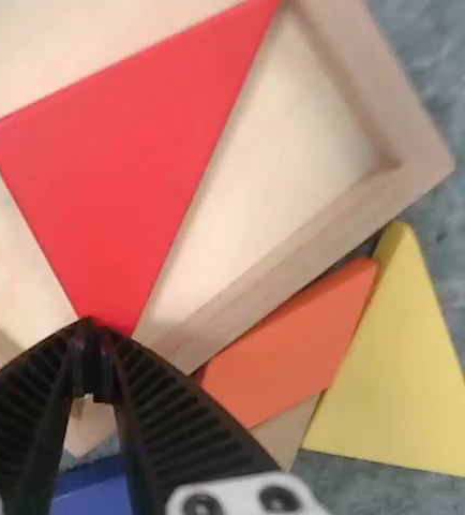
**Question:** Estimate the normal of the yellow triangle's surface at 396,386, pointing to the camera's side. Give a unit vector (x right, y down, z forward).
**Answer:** x=0.32, y=0.36, z=-0.88

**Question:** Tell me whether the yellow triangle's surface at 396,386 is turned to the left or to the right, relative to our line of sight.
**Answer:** Right.

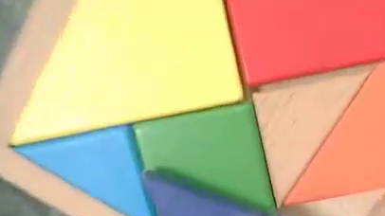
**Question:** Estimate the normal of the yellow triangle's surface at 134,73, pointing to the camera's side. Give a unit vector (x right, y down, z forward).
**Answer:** x=-0.22, y=0.05, z=-0.97

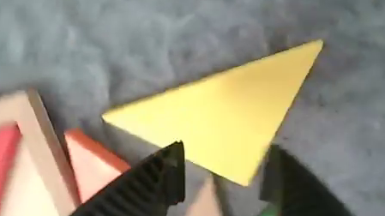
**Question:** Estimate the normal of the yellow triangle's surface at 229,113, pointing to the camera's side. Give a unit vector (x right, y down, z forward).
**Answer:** x=-0.09, y=0.21, z=-0.97

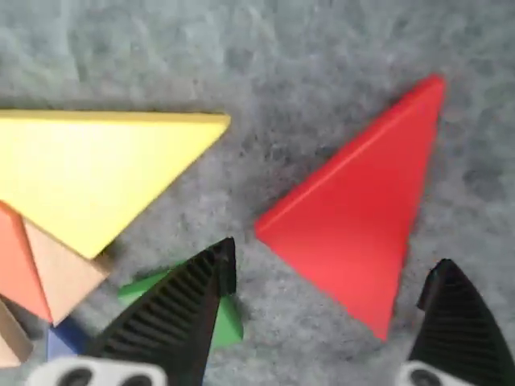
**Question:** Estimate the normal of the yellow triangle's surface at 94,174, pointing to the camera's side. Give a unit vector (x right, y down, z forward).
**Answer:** x=-0.03, y=0.50, z=-0.86

